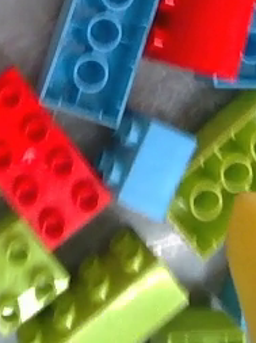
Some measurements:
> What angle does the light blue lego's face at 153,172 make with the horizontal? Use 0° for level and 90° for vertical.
1°
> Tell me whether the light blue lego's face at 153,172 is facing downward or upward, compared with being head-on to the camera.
Down
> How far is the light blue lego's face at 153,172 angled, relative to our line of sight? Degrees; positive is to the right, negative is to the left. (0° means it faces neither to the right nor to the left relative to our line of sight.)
19
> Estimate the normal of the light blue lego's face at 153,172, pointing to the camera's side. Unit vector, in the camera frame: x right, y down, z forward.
(0.27, 0.25, -0.93)
